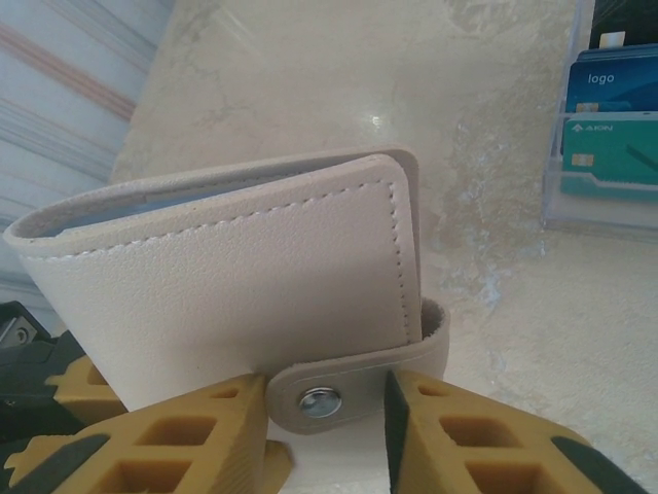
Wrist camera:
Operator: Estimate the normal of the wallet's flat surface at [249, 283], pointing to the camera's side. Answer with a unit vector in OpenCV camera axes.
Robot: (0.10, 0.53, -0.84)
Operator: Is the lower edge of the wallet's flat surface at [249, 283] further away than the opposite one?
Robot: Yes
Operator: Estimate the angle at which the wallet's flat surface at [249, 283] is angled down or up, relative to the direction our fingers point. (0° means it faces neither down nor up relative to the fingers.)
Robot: Down by 5 degrees
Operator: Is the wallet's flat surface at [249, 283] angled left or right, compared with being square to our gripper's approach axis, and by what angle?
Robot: Right by 6 degrees
